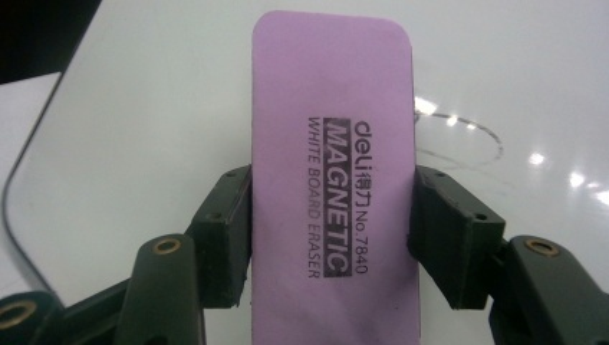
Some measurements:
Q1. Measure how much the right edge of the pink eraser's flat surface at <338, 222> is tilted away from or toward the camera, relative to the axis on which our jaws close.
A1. Away by 6 deg

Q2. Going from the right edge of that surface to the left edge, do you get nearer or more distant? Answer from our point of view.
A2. Nearer

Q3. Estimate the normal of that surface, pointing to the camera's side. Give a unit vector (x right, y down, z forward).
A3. x=0.12, y=-0.03, z=-0.99

